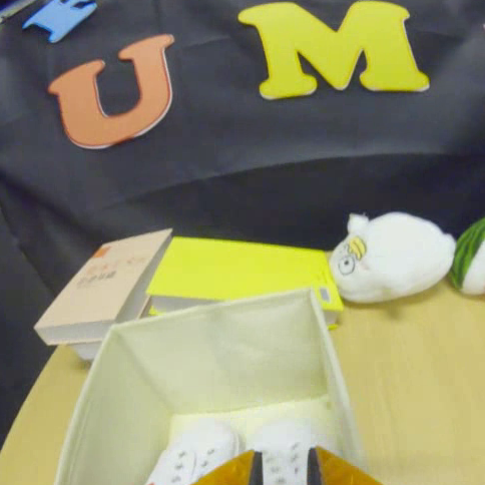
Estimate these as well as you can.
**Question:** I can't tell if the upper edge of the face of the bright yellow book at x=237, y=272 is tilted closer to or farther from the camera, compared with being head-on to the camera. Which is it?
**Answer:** Farther

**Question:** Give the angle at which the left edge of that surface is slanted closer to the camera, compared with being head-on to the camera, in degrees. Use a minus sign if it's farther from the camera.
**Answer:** 5

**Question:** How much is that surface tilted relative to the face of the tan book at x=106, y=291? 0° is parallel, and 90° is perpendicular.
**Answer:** 17°

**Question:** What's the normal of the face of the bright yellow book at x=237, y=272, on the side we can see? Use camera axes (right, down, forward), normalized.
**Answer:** [0.07, -0.85, -0.52]

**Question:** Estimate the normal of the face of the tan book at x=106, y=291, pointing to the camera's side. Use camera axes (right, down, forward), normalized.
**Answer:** [-0.22, -0.87, -0.44]

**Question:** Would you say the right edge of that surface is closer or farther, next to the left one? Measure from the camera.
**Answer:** Closer

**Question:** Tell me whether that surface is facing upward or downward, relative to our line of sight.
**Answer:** Up

